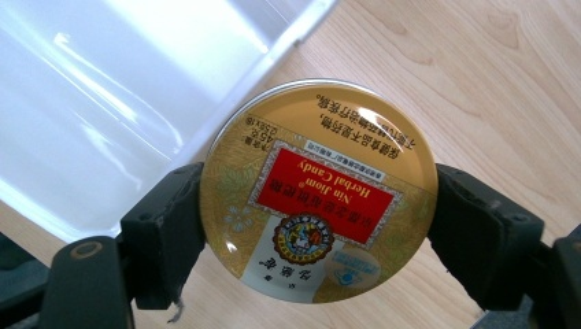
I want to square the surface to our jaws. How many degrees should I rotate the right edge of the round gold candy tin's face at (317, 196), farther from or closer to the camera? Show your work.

Normal (right, down, forward): (0.04, 0.24, -0.97)
Line between the fingertips: (1.00, 0.01, 0.01)
Result: turn it 2 deg closer to the camera

